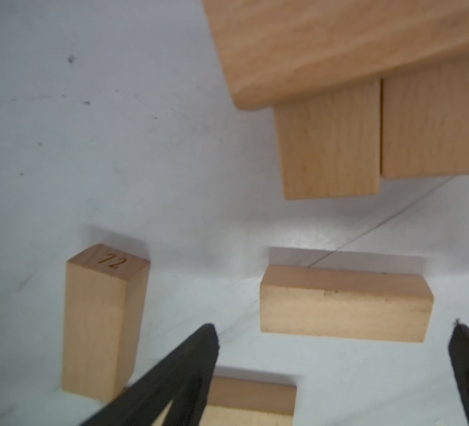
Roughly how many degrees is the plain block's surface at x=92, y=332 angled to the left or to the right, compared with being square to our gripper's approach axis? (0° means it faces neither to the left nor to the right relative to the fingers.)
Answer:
Left by 1°.
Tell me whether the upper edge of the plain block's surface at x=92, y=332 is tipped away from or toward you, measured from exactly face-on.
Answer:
Toward.
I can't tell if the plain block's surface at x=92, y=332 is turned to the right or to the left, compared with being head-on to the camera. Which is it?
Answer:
Left.
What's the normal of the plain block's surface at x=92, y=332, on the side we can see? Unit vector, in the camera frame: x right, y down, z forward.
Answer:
[-0.37, 0.36, -0.86]
